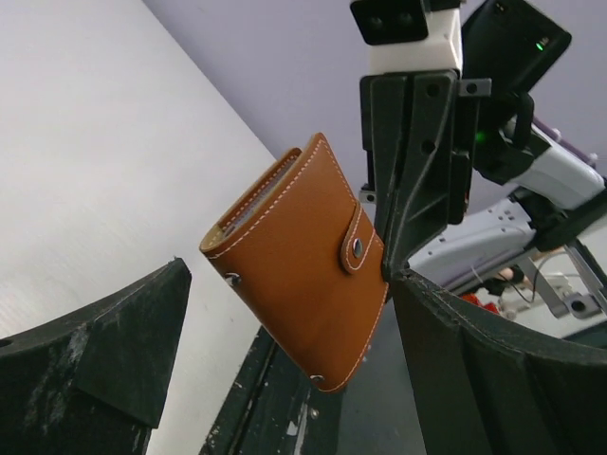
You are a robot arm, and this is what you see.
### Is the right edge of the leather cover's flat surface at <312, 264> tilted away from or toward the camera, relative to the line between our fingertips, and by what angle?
44° away from the camera

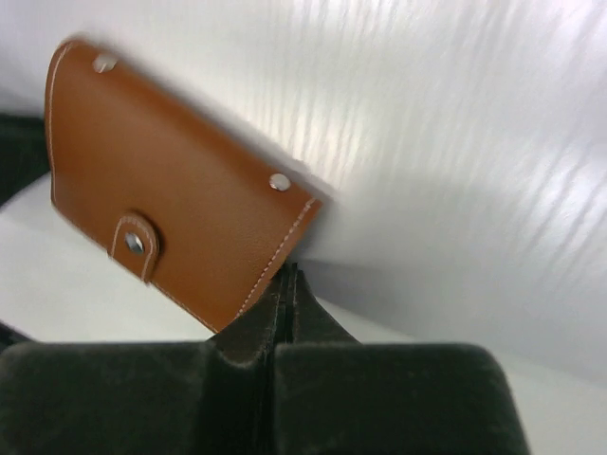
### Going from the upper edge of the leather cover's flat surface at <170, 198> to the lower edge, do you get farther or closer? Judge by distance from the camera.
Farther

